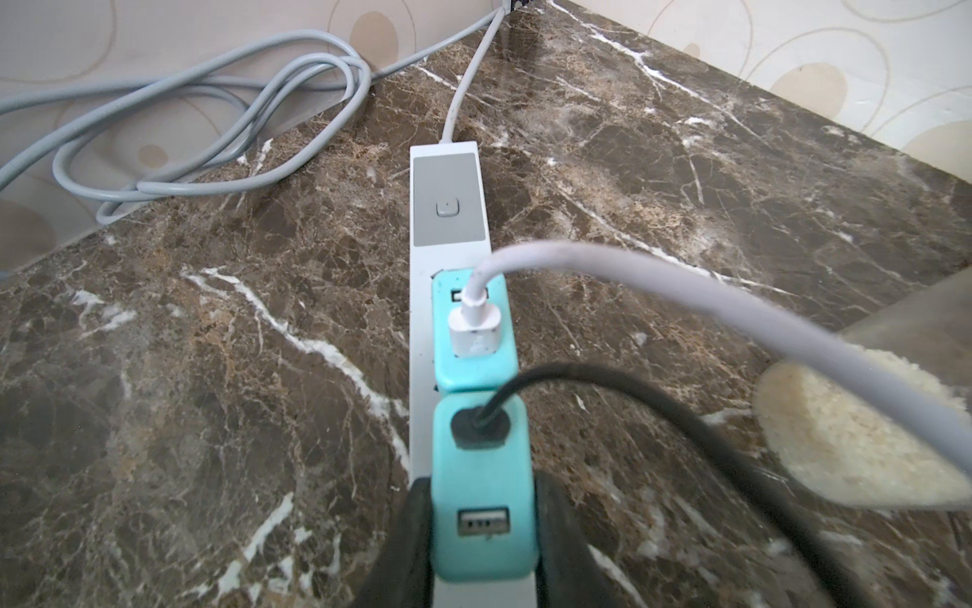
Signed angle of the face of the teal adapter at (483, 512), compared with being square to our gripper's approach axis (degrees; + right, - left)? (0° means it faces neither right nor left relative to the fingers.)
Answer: 0
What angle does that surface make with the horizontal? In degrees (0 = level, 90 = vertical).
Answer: 11°
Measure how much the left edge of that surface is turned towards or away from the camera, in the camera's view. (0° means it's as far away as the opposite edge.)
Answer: 0°
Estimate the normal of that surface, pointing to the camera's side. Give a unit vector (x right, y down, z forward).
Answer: x=0.00, y=-0.31, z=-0.95
